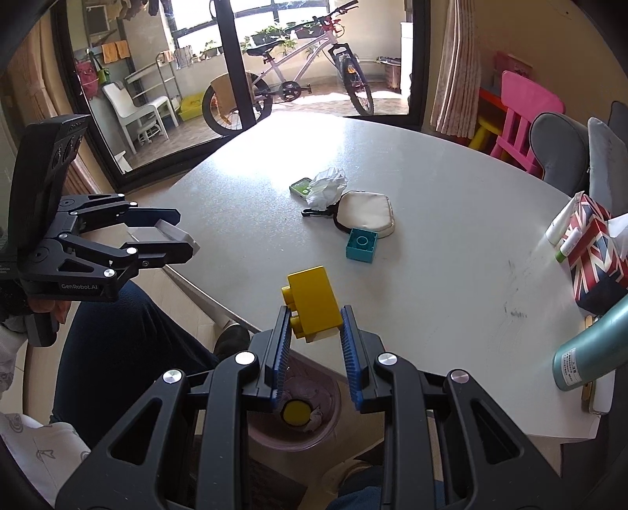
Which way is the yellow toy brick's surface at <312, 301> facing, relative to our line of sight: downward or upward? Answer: Upward
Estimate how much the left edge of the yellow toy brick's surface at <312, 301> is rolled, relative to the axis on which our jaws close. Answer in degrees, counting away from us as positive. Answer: -1
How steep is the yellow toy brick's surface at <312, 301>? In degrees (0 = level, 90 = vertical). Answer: 13°
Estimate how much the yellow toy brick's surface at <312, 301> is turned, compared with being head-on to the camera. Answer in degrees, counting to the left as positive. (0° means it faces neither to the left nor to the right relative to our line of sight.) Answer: -1
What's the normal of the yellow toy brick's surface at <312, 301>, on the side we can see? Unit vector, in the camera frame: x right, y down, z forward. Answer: (0.01, -0.43, -0.90)
